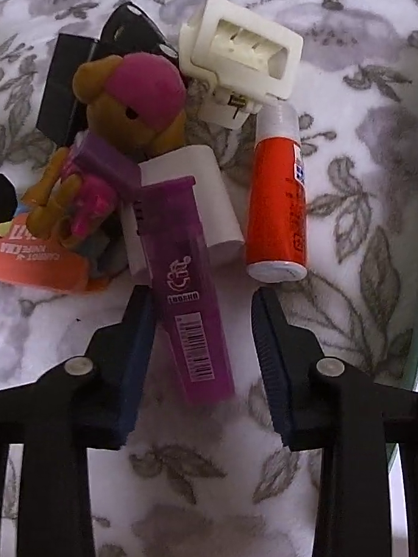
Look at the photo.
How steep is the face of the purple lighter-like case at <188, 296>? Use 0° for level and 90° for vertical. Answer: 32 degrees
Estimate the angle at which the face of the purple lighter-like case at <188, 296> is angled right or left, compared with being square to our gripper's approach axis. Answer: 3 degrees left
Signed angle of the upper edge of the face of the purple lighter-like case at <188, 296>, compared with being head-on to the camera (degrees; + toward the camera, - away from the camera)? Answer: 22
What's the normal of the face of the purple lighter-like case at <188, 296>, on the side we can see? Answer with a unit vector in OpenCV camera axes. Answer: (-0.02, 0.33, -0.94)
